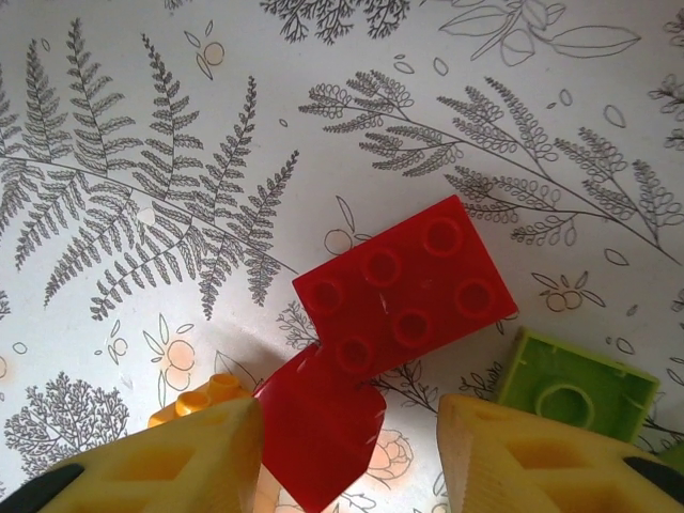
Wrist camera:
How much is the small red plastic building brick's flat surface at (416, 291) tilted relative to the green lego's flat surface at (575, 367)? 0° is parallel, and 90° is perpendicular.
8°

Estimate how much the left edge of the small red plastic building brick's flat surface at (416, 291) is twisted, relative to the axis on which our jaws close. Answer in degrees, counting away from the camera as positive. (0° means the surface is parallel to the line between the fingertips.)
11

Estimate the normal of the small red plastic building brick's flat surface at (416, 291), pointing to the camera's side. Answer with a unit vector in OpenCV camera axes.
[-0.20, 0.03, -0.98]

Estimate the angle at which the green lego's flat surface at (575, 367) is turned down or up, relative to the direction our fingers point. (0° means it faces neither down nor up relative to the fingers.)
30° up

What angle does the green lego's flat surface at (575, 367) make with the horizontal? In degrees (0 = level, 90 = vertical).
7°

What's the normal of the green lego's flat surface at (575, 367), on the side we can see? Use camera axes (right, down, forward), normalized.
[-0.28, -0.08, -0.96]

